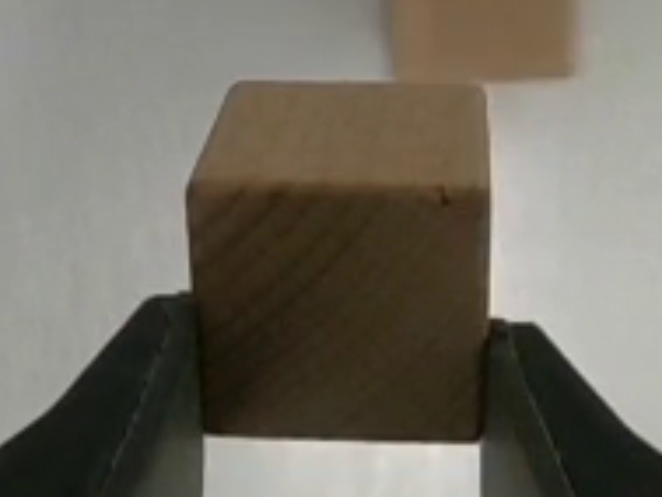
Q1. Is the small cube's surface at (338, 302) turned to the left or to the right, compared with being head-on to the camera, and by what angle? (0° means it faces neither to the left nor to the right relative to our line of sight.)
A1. 7° to the left

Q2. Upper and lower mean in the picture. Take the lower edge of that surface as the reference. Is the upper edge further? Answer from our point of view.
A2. no

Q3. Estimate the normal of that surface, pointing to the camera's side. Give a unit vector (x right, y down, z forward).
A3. x=-0.10, y=0.46, z=-0.88

